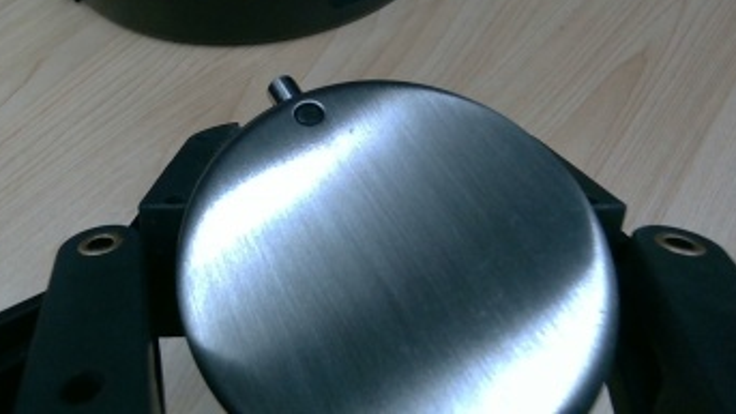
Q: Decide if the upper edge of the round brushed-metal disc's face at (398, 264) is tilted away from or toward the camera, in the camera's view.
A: away from the camera
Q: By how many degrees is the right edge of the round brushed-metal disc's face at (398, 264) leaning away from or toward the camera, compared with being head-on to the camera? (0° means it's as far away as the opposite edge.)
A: away from the camera by 6°
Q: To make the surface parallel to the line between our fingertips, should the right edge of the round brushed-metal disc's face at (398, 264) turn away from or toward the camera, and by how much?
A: turn it away from the camera by 2°
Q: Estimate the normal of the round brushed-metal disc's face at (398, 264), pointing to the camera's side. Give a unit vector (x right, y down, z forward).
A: (0.05, -0.44, -0.90)
